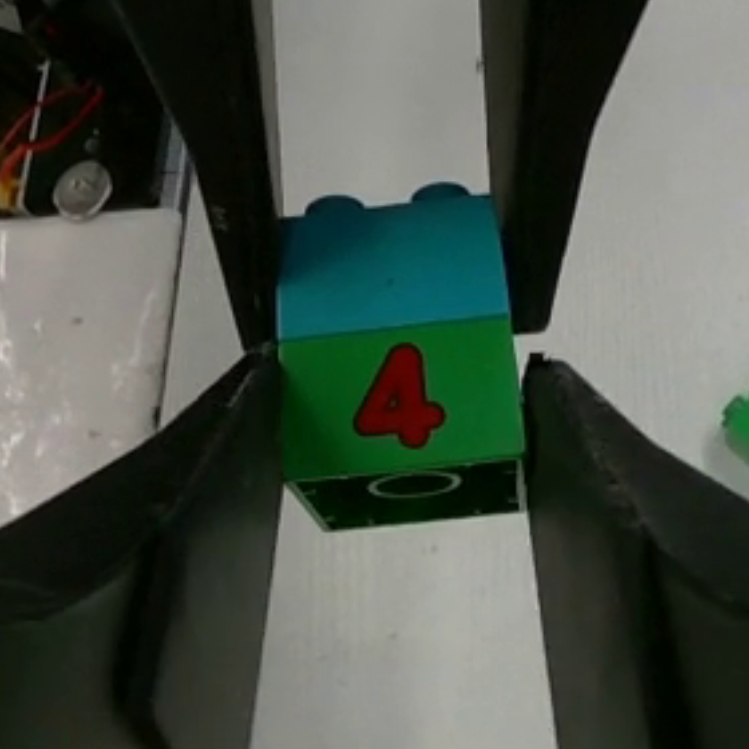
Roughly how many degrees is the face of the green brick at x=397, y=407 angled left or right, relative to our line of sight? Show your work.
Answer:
Normal (right, down, forward): x=-0.14, y=-0.31, z=-0.94
Result: left by 7 degrees
